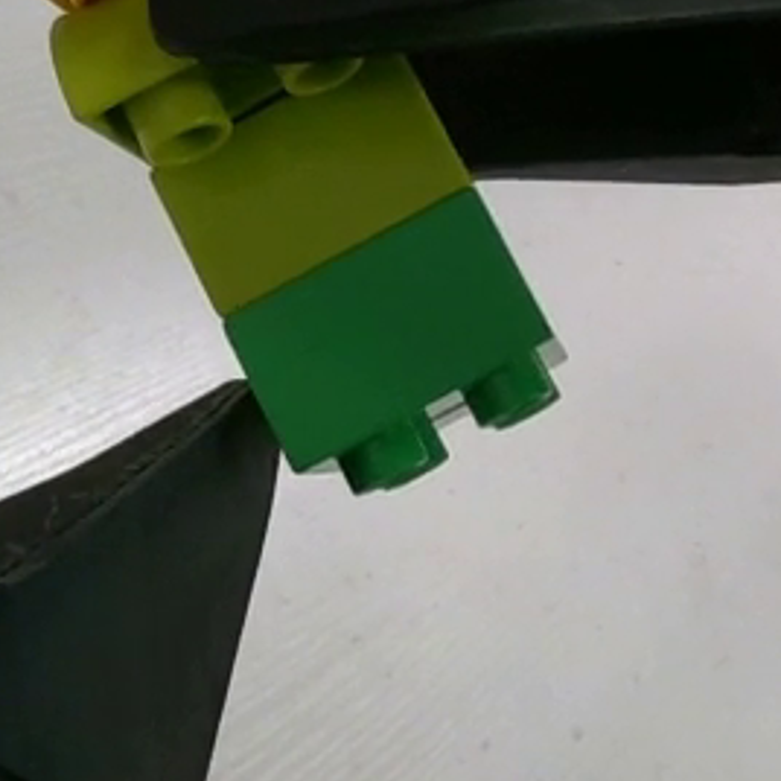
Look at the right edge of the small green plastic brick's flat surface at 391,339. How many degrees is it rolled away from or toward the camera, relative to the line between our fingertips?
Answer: Toward by 4°
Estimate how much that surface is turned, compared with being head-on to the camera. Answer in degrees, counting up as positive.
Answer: 5
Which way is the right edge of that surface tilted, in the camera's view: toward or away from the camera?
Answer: Toward
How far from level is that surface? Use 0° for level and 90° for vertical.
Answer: 45°
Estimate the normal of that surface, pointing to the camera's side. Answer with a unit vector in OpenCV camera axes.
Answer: [-0.23, -0.04, -0.97]
